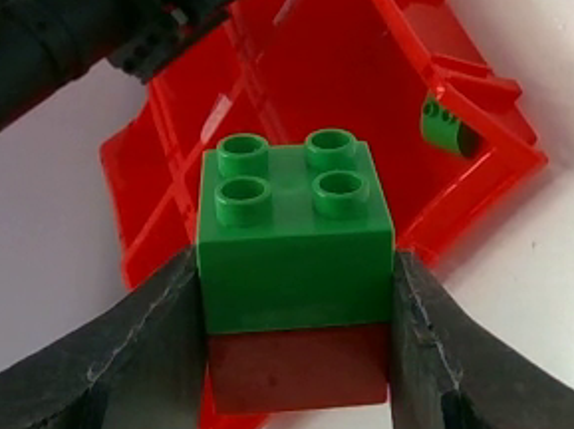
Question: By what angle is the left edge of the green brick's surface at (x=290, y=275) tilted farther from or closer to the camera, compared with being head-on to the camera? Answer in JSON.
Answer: {"direction": "closer", "degrees": 2}

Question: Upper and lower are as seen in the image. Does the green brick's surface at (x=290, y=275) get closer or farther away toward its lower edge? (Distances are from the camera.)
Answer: Farther away.

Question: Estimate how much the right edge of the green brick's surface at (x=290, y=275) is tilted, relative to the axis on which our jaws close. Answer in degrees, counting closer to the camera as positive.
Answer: -4

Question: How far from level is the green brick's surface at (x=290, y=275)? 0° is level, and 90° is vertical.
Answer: 62°.

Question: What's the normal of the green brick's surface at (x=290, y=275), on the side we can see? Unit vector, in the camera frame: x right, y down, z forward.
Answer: (0.02, 0.45, -0.89)

